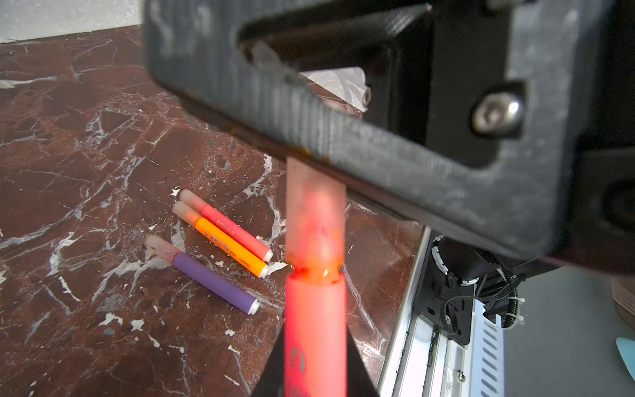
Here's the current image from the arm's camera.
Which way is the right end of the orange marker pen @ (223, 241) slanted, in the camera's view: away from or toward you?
Toward
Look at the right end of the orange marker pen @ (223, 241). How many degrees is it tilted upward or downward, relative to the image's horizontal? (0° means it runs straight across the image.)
Down by 38°
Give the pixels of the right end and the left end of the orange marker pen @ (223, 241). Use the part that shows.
(267, 275) and (175, 203)
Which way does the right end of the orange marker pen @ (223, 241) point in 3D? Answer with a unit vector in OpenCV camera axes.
(0.83, 0.54, -0.14)
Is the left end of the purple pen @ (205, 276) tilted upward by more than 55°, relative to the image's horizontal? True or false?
False
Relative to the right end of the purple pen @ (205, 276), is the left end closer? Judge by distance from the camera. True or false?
False
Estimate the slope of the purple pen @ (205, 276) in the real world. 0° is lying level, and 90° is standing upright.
0°
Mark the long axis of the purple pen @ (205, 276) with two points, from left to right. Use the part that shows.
(147, 237) and (257, 310)
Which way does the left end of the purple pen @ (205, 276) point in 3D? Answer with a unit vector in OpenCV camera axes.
(-0.87, -0.48, 0.08)
